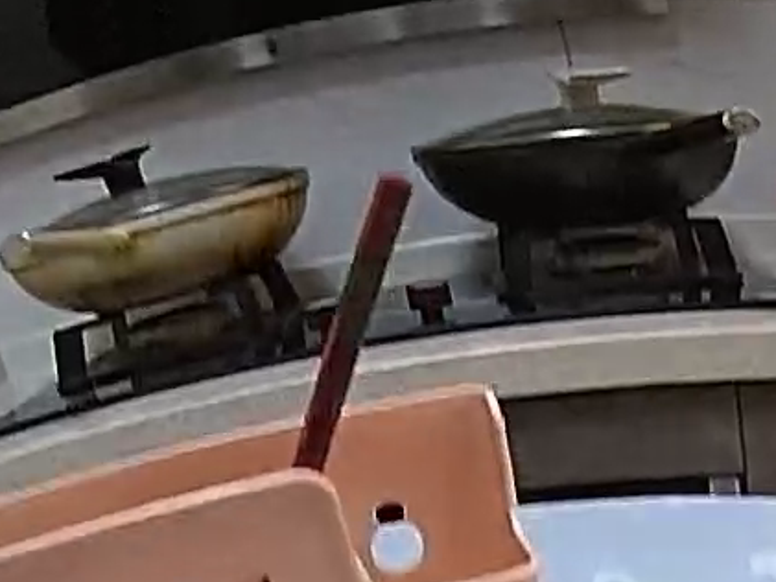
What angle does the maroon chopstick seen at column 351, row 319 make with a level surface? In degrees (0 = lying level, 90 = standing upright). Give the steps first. Ends: upper column 398, row 173; lower column 306, row 469
Axis, lower to upper (right, down, forward): x=0.29, y=-0.95, z=-0.15
Up: x=-0.19, y=-0.98, z=-0.11
Result: 62°.
